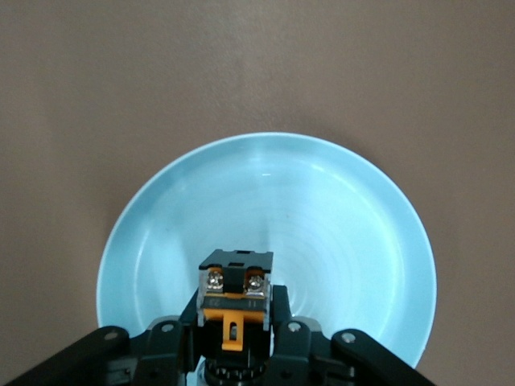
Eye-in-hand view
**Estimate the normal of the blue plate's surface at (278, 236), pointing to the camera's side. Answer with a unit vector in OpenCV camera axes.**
x=0.04, y=0.11, z=-0.99

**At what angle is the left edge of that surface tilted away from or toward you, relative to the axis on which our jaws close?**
Toward me by 3 deg.

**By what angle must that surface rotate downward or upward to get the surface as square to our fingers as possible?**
Turn it upward by 2 deg.

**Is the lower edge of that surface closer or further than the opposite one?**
Further.

